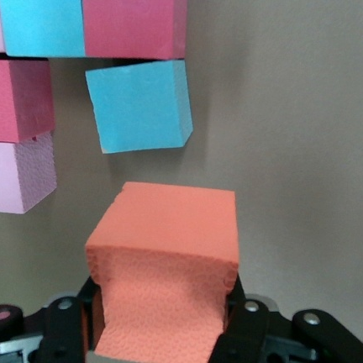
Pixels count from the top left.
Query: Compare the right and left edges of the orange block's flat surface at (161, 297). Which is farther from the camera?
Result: The left edge
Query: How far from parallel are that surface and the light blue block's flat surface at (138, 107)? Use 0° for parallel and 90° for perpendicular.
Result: 3°
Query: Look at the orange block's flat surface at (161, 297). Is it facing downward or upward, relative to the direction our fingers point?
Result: Downward
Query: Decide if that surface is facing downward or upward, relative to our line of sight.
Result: Downward
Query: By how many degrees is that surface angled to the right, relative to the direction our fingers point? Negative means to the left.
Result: -5
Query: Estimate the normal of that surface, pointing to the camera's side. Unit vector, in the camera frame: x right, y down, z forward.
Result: x=-0.10, y=0.37, z=-0.92
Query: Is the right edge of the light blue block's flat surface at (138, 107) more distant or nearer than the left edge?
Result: Nearer
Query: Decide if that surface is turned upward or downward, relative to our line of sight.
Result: Downward
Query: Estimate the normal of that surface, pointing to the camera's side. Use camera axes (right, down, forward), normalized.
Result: x=-0.16, y=0.36, z=-0.92
